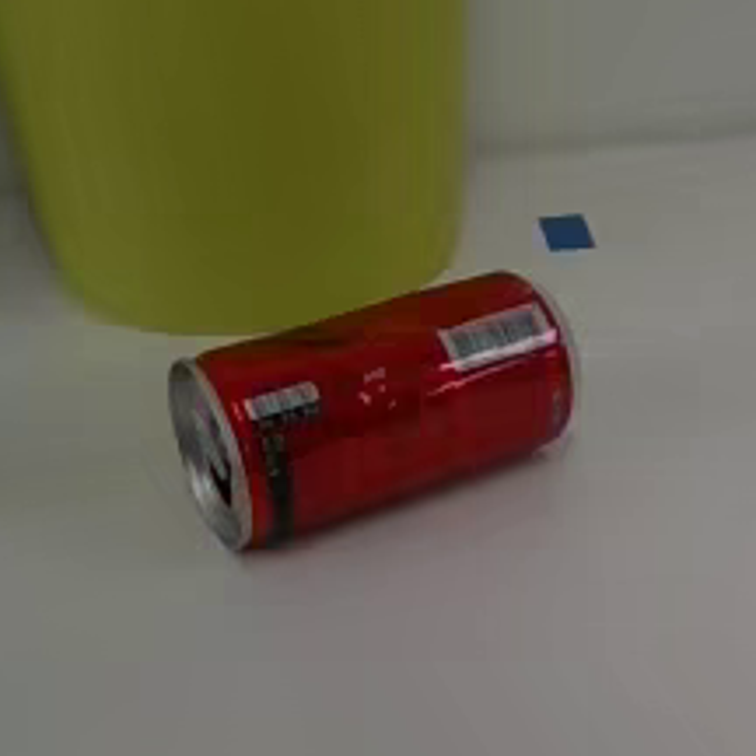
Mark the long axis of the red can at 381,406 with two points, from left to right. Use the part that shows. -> 185,471 and 572,343
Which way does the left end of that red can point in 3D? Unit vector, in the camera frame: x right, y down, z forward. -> [-0.88, 0.28, -0.38]
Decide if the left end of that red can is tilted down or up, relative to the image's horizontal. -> down
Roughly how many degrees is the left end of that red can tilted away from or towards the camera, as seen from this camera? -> 22 degrees towards the camera
